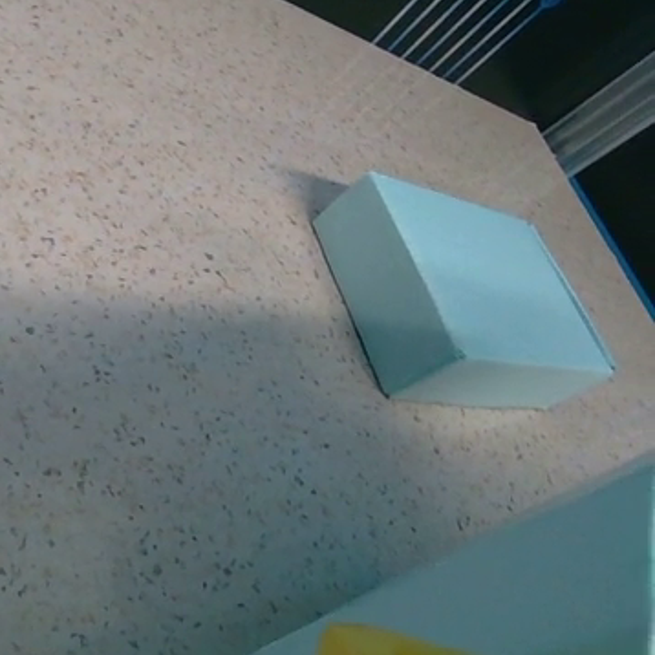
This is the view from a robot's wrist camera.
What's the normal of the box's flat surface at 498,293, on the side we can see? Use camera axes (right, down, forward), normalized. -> x=0.70, y=-0.50, z=-0.52
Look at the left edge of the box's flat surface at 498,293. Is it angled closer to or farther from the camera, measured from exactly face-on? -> closer
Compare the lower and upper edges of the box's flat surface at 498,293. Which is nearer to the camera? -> lower
